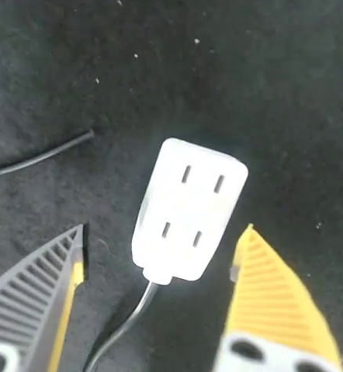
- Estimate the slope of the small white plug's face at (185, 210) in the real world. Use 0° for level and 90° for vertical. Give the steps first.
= Normal (right, down, forward): x=0.06, y=0.29, z=-0.96
Up: x=0.10, y=0.28, z=-0.96
Result: 2°.
